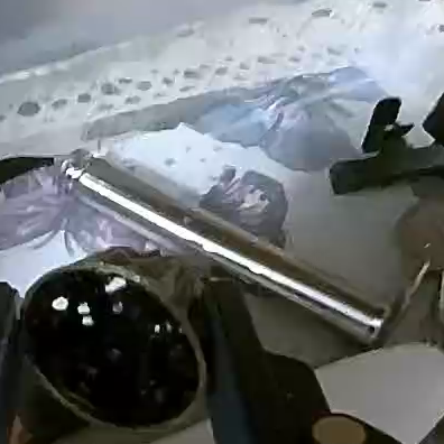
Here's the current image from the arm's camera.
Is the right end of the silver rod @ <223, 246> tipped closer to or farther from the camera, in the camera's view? closer to the camera
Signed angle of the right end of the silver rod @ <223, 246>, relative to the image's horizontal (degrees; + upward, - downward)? -27
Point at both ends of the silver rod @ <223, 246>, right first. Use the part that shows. <386, 327> and <60, 162>
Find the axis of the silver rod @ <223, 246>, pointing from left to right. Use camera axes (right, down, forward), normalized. x=0.87, y=0.43, z=-0.24
